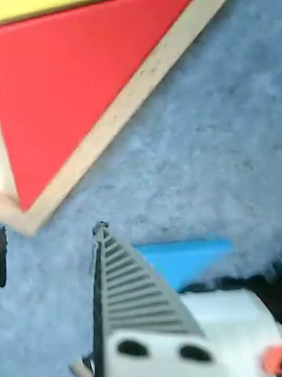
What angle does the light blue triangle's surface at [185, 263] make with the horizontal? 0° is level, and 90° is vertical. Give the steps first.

Normal (right, down, forward): (0.29, 0.62, -0.73)
Up: (0.30, 0.53, -0.79)
Result: 6°

